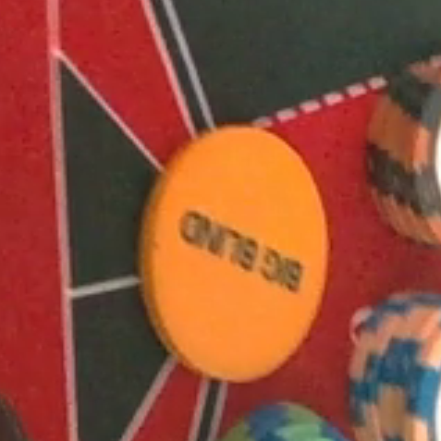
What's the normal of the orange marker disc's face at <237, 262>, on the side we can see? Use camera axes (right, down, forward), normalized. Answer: x=0.71, y=0.05, z=-0.70
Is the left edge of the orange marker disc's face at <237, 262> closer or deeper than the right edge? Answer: Closer.
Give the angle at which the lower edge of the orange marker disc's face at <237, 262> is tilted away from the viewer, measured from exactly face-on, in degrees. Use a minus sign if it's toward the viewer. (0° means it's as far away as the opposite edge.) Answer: 7
